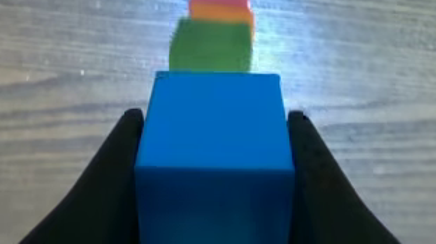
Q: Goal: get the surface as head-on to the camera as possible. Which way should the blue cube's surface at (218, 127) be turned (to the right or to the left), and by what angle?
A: Turn it to the left by 3 degrees
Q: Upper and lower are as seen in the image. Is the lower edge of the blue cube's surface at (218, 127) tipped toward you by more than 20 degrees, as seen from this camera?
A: Yes
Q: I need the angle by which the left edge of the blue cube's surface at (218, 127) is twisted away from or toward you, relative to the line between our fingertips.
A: 0 degrees
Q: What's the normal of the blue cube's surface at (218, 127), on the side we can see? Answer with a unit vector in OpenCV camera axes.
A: [0.03, -0.69, -0.72]
